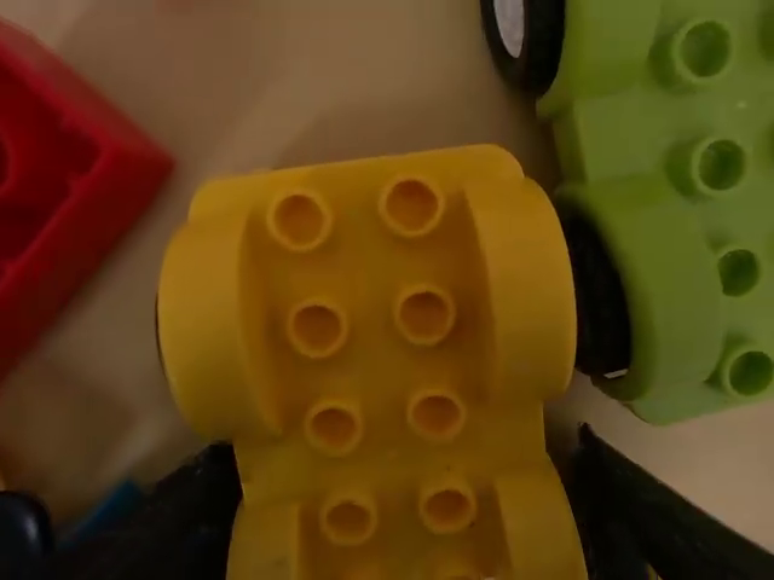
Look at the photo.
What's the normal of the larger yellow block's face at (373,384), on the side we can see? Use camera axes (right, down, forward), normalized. [0.00, 0.14, -0.99]
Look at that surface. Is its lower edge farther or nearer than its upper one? farther
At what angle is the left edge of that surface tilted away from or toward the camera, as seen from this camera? 1° away from the camera
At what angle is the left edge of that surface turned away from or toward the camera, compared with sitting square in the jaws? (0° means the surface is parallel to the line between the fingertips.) 2° toward the camera
